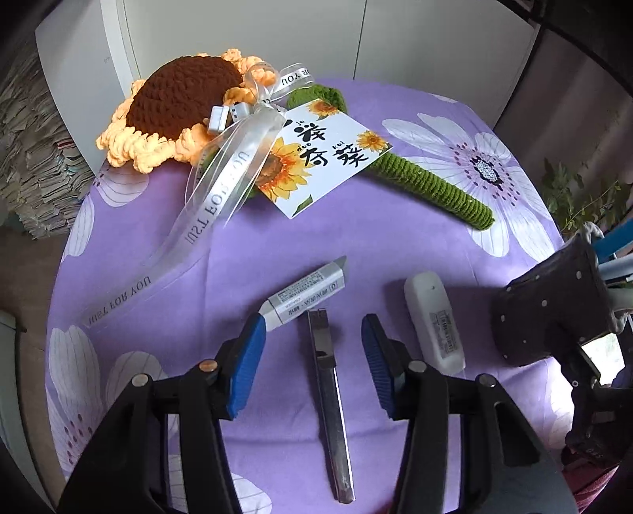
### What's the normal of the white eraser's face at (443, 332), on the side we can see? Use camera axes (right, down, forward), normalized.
x=0.05, y=-0.37, z=-0.93

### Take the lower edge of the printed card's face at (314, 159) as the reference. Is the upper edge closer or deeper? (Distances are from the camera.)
deeper

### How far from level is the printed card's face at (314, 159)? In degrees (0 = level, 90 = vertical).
7 deg

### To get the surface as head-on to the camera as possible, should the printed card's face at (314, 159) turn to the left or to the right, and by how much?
turn it 7 deg to the left

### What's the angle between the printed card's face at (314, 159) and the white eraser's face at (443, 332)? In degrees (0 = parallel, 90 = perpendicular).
3 deg

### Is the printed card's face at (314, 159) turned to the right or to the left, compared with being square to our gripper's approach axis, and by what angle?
6 deg to the right

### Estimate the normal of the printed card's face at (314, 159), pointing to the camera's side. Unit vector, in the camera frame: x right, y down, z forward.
x=0.10, y=-0.36, z=-0.93

